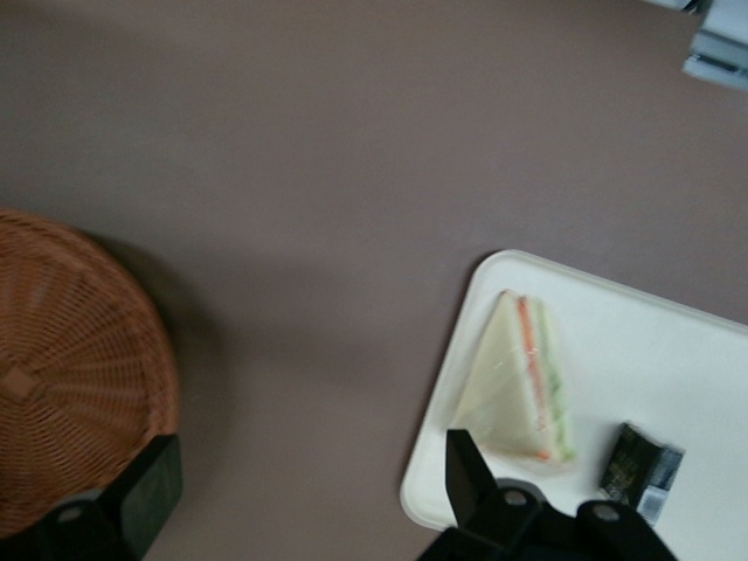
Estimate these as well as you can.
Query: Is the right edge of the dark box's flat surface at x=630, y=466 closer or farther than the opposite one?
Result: closer
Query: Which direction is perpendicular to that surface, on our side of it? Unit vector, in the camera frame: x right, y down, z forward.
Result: (-0.94, -0.35, -0.05)
